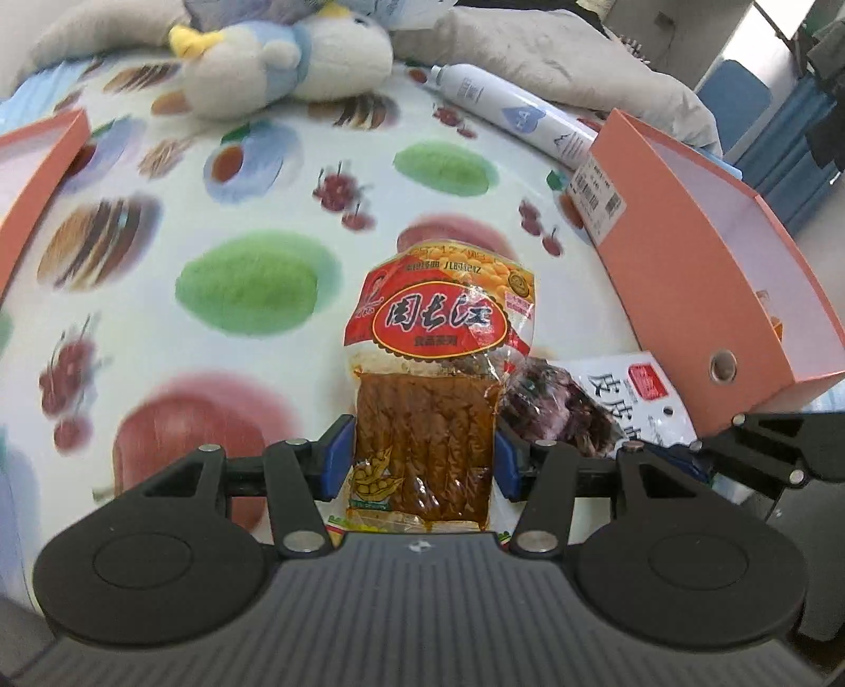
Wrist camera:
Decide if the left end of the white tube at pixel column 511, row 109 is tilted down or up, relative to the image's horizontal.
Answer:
up
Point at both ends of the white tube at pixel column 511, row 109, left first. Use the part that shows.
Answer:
column 431, row 68 and column 587, row 157
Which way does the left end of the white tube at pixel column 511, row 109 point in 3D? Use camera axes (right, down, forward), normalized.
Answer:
(-0.83, -0.55, 0.02)
